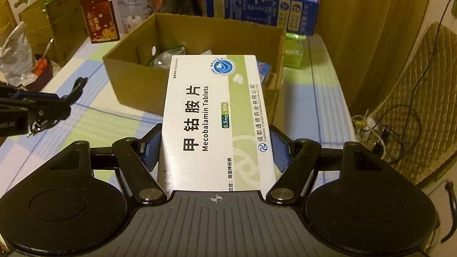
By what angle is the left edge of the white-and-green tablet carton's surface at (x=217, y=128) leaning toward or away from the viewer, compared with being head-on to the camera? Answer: 0 deg
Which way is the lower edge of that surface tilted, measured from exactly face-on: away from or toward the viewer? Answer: toward the viewer
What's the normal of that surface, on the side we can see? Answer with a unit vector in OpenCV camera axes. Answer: (0.04, -0.46, -0.89)
